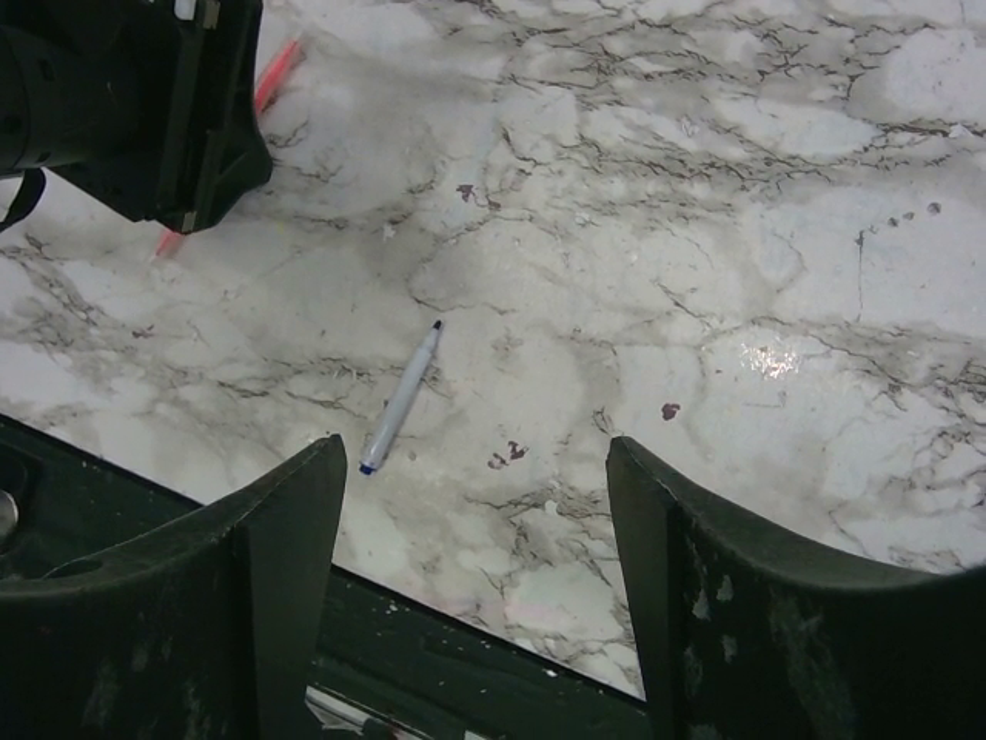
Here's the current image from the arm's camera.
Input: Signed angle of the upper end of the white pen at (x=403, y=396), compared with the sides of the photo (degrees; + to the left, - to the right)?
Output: -26
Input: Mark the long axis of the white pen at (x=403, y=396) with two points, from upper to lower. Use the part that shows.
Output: (x=440, y=320) and (x=365, y=474)
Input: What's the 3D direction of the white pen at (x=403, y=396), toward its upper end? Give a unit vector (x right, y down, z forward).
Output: [0.44, -0.90, -0.03]
